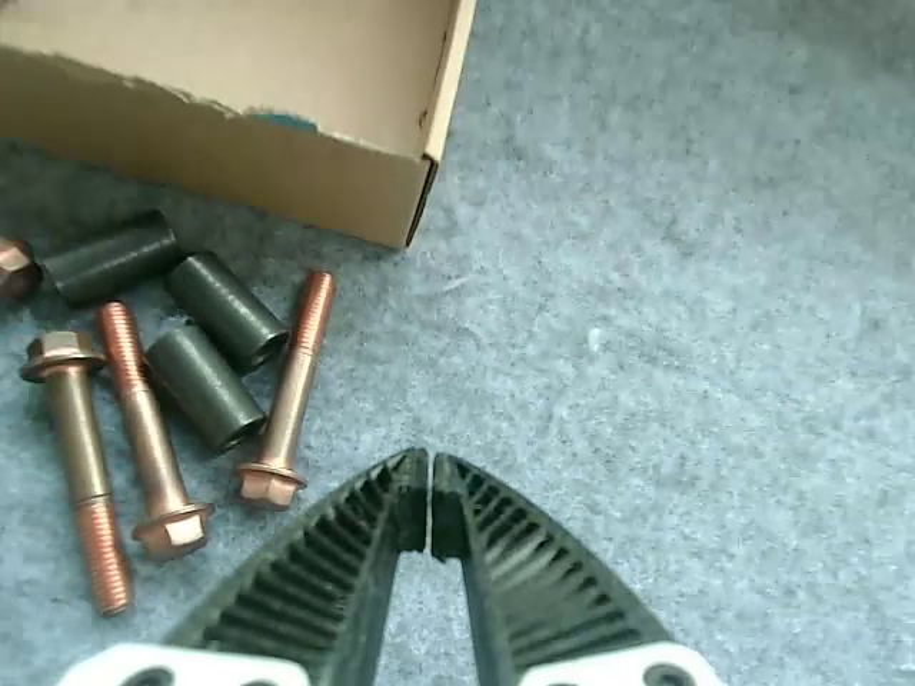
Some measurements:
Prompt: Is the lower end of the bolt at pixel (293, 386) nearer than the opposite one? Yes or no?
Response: Yes

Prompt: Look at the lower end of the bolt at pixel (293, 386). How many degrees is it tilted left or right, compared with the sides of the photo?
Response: 15° left

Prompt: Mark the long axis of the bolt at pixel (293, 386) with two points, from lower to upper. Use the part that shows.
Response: (261, 505) and (323, 272)

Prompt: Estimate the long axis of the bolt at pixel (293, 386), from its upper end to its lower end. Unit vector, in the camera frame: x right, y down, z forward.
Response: x=-0.13, y=0.89, z=-0.44

